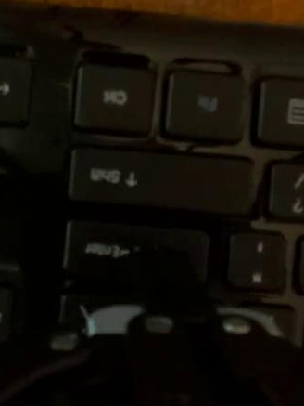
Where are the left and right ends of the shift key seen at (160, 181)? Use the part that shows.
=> (70, 174) and (255, 189)
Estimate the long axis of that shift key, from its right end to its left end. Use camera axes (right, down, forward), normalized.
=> (-0.98, -0.08, -0.19)
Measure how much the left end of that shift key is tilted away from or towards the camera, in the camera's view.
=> towards the camera by 12°
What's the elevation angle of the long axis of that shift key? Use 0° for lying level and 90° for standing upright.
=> 0°
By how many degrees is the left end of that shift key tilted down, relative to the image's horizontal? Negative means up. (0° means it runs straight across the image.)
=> -5
